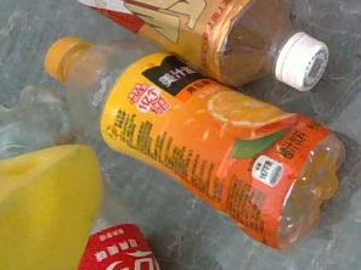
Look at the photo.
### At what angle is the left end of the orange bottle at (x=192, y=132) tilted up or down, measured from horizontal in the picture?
up by 29 degrees

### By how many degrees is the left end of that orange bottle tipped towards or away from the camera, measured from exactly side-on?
away from the camera by 38 degrees

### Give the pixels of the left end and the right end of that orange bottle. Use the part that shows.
(x=48, y=50) and (x=328, y=208)

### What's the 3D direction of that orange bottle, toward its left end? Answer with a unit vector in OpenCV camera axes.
[-0.70, -0.42, 0.58]

